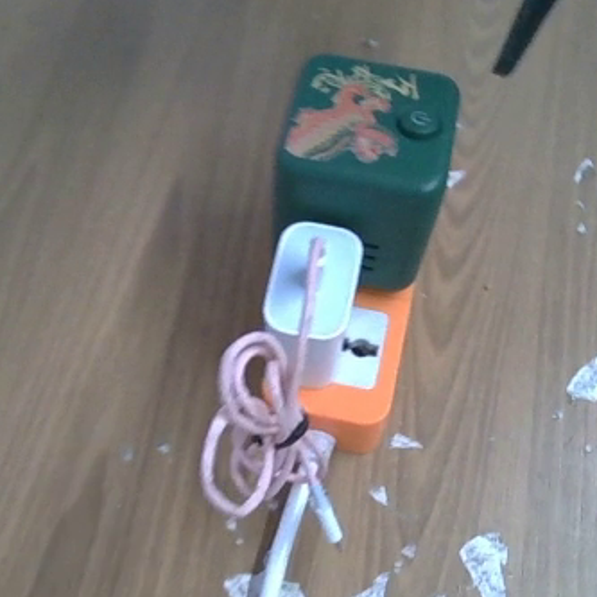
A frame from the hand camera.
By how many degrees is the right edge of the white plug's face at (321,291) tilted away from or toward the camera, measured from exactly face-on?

Away by 3 degrees

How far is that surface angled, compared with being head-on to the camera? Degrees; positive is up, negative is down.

30

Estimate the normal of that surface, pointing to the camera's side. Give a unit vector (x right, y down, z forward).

(0.02, -0.49, -0.87)

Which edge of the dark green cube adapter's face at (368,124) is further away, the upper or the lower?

Upper

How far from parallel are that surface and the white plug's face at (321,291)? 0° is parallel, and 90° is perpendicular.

5 degrees

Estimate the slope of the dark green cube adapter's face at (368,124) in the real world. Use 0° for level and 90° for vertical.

2 degrees

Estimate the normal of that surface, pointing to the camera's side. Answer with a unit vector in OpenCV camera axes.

(0.06, -0.55, -0.83)

